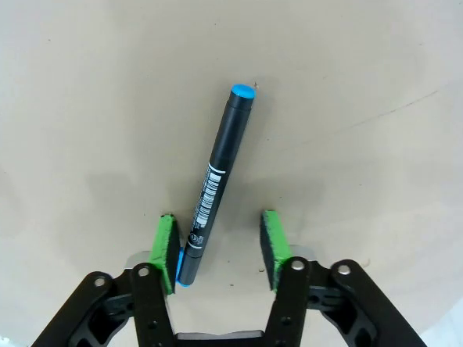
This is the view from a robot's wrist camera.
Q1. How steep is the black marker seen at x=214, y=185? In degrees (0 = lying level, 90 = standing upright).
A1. 1°

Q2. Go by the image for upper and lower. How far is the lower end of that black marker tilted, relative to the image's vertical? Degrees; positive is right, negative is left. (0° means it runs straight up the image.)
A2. -17

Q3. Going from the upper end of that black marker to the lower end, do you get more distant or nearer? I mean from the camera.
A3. more distant

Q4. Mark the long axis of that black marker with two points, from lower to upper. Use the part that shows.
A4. x=183, y=285 and x=244, y=85

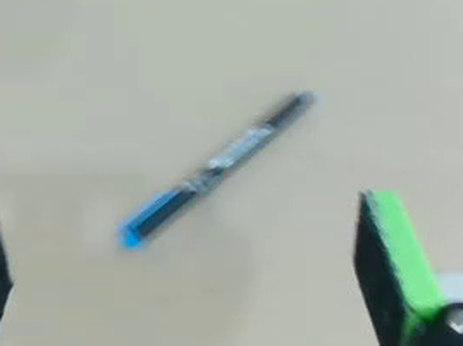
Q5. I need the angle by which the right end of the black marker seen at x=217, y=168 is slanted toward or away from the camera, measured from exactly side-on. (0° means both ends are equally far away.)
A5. away by 15°

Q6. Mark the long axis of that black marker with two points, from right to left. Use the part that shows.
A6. x=312, y=94 and x=120, y=241

